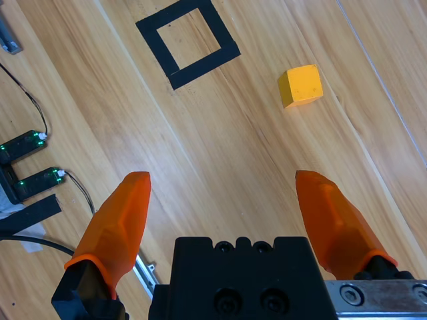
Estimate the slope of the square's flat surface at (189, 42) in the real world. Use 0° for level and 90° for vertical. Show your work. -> Normal (right, down, forward): (0.06, -0.01, -1.00)
Up: (0.05, -0.02, -1.00)
Result: 0 degrees
